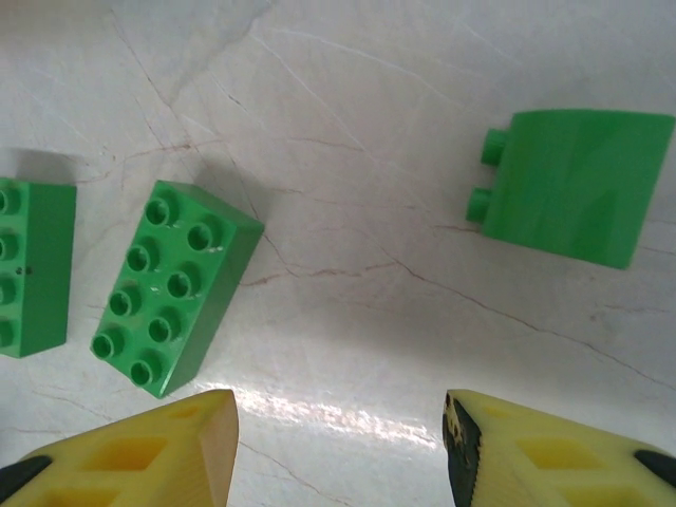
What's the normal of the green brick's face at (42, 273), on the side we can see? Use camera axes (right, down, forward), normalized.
[0.95, 0.17, -0.25]
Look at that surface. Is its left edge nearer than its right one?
Yes.
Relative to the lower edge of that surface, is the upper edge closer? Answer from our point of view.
Yes.
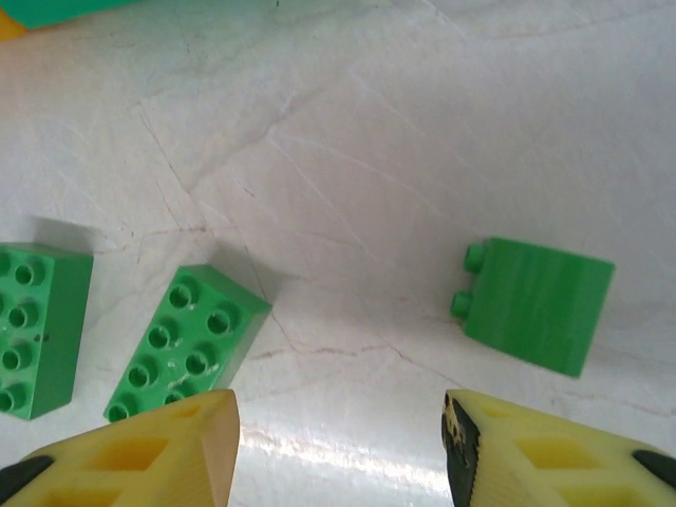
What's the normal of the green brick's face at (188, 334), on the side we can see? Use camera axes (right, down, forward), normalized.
[-0.18, 0.02, -0.98]
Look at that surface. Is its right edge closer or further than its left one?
Closer.
